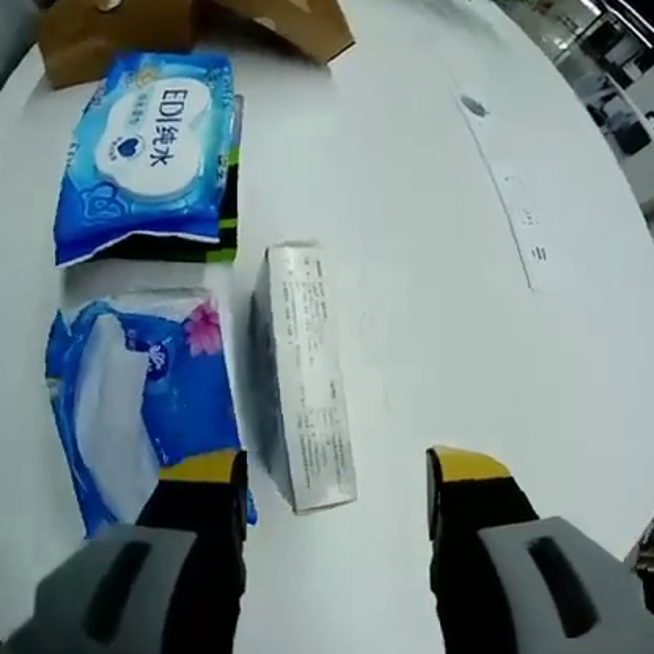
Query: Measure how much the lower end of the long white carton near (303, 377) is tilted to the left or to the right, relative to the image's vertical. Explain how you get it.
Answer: Ends: lower (323, 509); upper (288, 243)
Result: right by 8°
